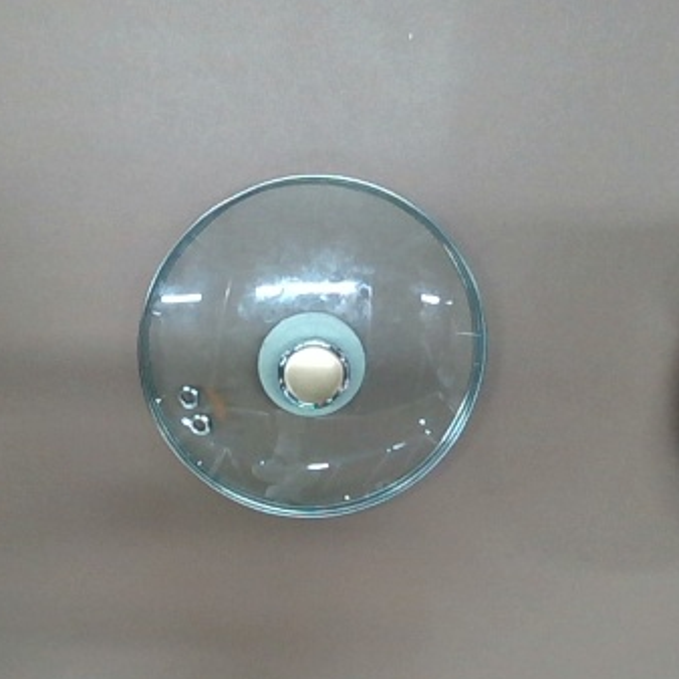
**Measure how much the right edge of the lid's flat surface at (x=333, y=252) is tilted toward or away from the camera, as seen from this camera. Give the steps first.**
Normal (right, down, forward): [0.10, 0.18, -0.98]
Result: away by 5°

